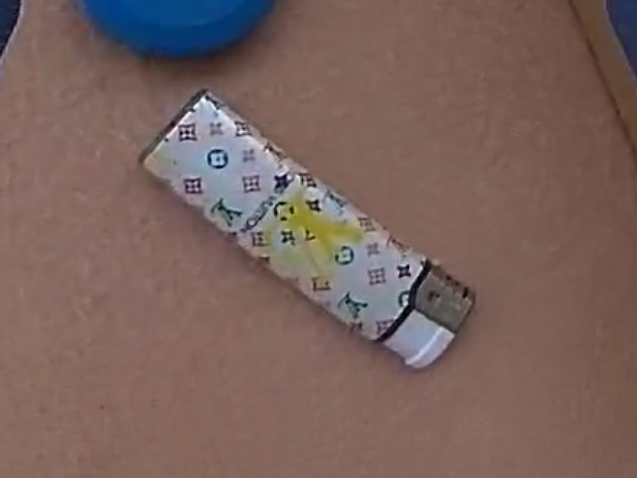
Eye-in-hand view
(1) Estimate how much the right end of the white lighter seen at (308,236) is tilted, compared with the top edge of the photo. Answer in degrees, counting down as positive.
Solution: 38
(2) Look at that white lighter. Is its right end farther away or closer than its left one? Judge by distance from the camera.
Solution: farther away
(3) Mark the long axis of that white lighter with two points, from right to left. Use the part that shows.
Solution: (452,340) and (170,122)
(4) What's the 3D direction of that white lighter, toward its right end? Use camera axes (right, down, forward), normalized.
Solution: x=0.75, y=0.62, z=0.23
